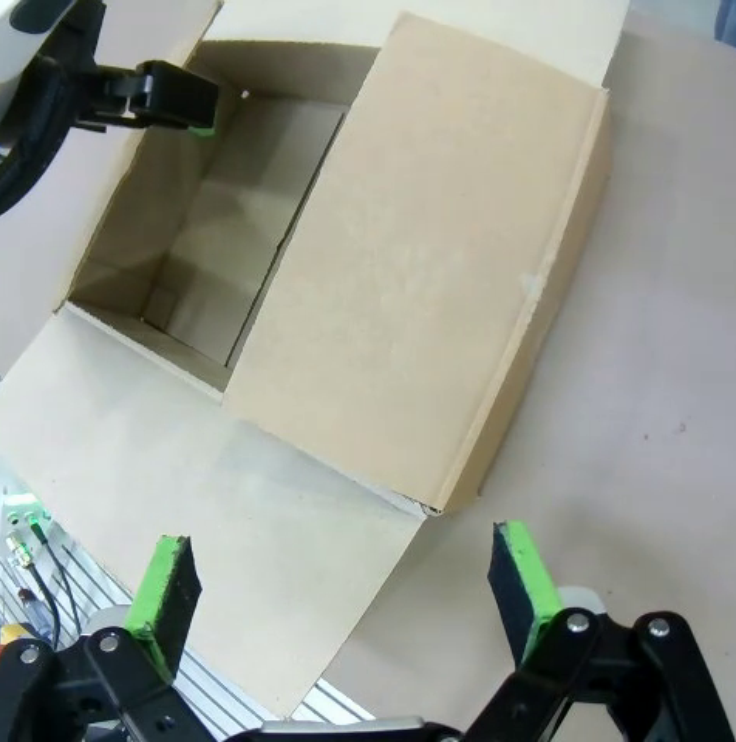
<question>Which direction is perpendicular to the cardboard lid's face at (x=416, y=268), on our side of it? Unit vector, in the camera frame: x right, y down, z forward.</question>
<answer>[-0.08, -0.01, -1.00]</answer>
